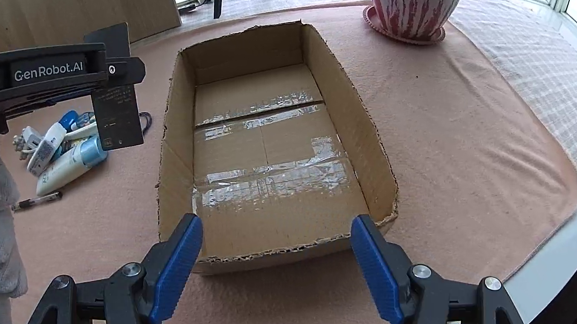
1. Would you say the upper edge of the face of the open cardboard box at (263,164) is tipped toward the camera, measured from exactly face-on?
nope
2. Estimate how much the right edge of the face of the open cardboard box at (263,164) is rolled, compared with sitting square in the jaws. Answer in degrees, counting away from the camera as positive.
-7
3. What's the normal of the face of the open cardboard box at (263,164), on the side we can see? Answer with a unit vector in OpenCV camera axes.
[-0.08, -0.53, -0.85]
